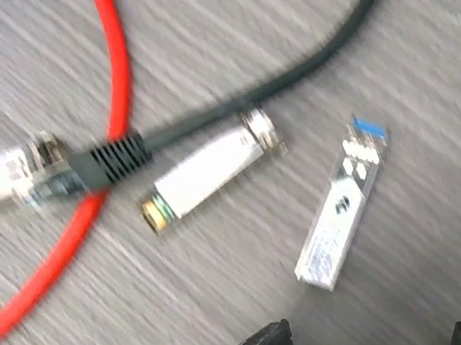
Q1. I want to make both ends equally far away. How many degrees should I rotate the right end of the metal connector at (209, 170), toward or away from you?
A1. turn it away from me by 4°

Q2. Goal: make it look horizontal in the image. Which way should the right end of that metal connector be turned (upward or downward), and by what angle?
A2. turn it downward by 37°

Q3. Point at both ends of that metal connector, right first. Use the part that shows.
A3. (272, 123) and (143, 219)

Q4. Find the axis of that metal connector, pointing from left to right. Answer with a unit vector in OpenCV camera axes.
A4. x=0.79, y=-0.61, z=-0.05

